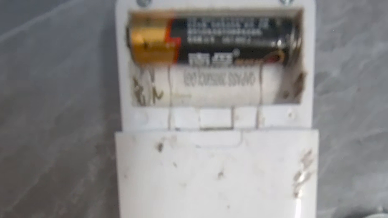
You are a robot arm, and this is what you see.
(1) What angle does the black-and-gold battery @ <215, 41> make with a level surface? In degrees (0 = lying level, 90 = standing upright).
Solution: 5 degrees.
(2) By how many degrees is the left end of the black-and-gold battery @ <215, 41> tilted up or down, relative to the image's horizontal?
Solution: Down by 2 degrees.
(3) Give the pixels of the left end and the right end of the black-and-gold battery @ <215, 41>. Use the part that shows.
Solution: <127, 43> and <301, 39>
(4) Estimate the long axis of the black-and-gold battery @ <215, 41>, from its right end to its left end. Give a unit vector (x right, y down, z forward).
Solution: (-0.99, 0.04, 0.10)
